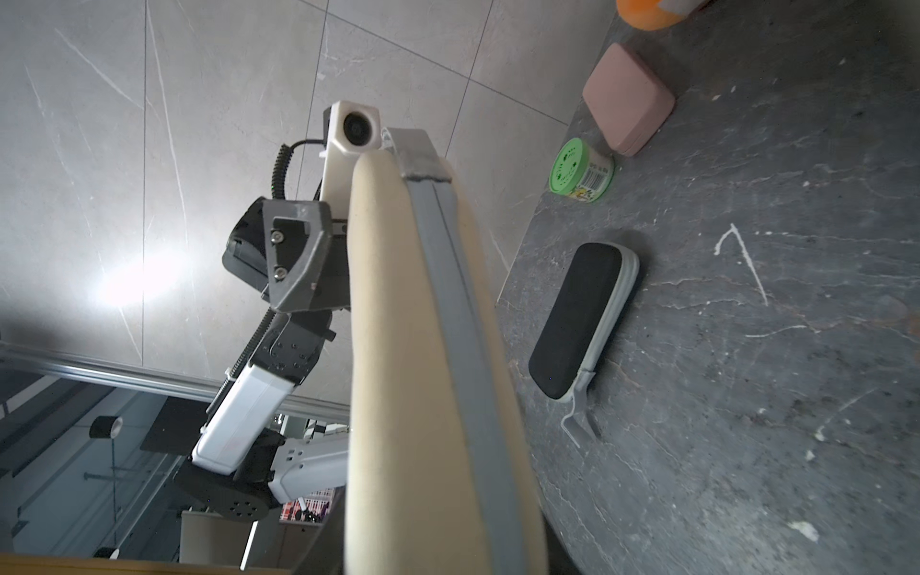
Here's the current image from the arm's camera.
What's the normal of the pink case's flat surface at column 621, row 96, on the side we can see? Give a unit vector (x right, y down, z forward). [-0.93, -0.21, -0.30]
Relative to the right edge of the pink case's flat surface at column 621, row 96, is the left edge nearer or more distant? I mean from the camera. More distant.
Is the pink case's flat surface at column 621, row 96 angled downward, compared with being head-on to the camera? No.
